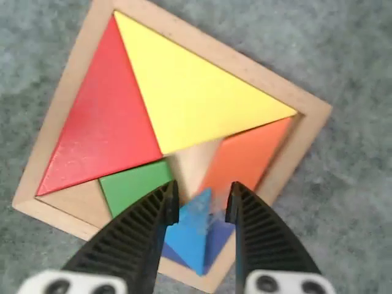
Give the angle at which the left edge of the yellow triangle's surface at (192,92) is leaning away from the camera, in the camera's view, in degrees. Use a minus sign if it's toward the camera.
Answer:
1
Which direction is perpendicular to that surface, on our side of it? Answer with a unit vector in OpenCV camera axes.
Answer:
[0.00, 0.22, -0.97]
